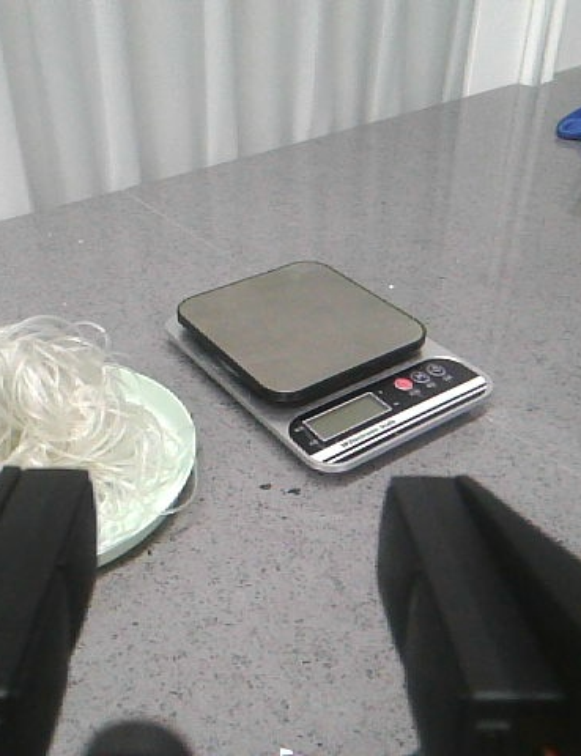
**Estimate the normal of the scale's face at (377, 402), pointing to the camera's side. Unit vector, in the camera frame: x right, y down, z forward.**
(0.09, -0.76, -0.65)

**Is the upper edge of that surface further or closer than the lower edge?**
Further.

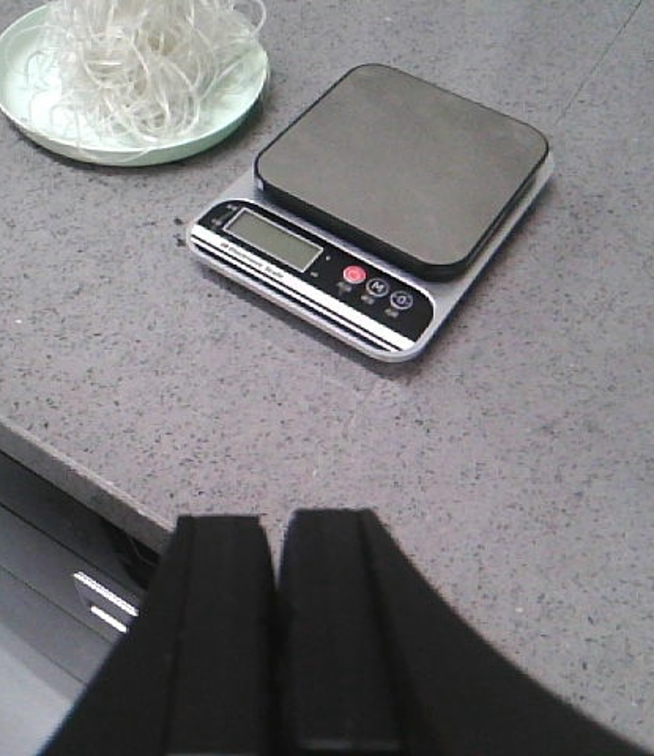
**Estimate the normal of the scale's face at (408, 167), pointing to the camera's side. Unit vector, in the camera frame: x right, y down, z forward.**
(0.12, -0.56, -0.82)

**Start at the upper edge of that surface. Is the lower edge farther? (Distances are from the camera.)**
No.

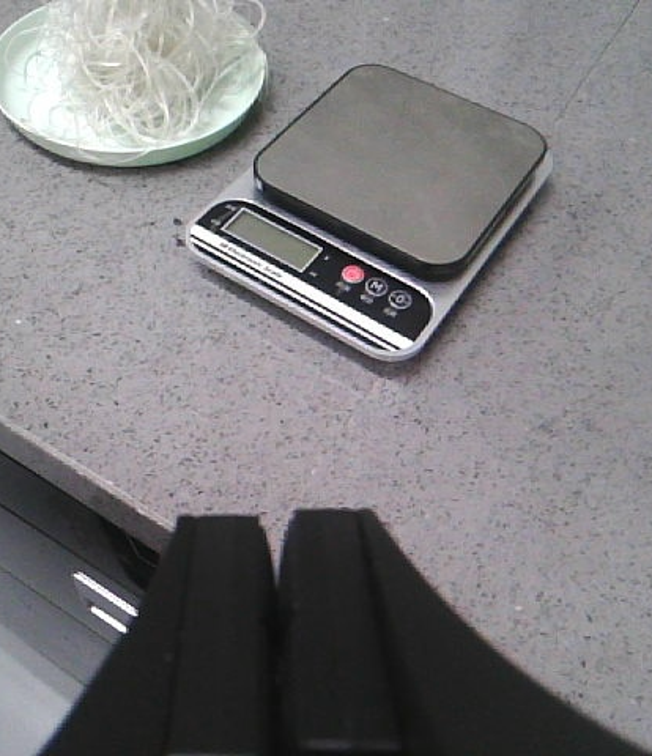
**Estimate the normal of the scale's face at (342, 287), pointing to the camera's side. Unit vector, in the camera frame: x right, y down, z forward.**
(0.05, -0.49, -0.87)

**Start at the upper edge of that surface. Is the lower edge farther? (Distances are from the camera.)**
No.

